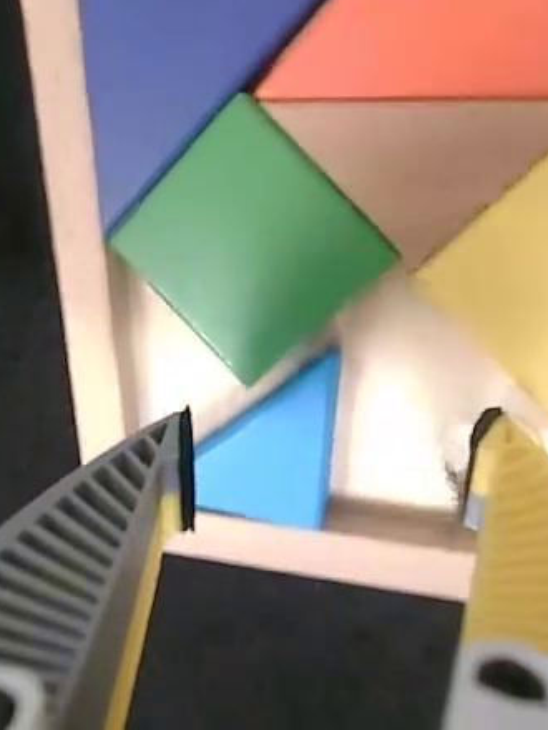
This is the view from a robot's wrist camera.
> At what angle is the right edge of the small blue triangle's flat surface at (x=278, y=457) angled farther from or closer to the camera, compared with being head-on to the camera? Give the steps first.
Normal (right, down, forward): [-0.24, 0.35, -0.91]
Result: 16° closer to the camera
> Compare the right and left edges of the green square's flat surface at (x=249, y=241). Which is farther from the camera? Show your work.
Normal (right, down, forward): [-0.24, 0.35, -0.90]
Result: the left edge
